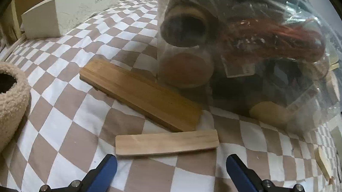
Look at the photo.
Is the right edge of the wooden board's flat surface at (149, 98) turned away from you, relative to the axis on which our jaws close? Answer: yes
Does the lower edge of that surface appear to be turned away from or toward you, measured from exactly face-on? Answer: toward
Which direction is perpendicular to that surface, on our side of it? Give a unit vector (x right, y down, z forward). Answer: x=0.18, y=-0.64, z=-0.74
